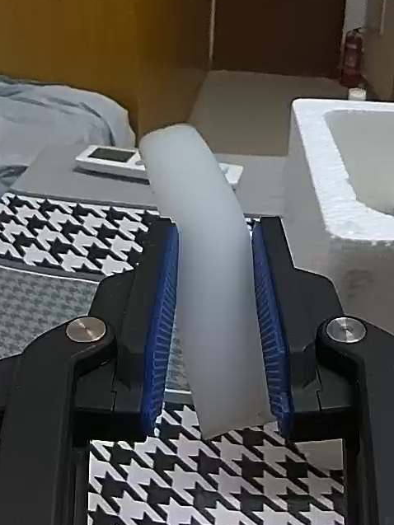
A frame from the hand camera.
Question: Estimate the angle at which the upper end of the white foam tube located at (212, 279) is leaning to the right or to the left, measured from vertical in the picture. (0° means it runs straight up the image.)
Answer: 11 deg to the left.

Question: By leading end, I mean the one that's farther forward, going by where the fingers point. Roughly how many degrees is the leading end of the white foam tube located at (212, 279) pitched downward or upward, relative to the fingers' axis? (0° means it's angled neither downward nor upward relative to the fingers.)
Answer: 28 deg upward.

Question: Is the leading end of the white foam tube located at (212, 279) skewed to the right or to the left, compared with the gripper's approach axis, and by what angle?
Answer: 11 deg to the left.

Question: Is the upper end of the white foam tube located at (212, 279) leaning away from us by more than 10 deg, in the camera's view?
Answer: Yes.

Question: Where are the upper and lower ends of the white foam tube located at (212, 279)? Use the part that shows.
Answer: (183, 124) and (243, 431)

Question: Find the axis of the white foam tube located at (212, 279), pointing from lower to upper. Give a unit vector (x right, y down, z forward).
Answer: [-0.15, -0.87, 0.48]

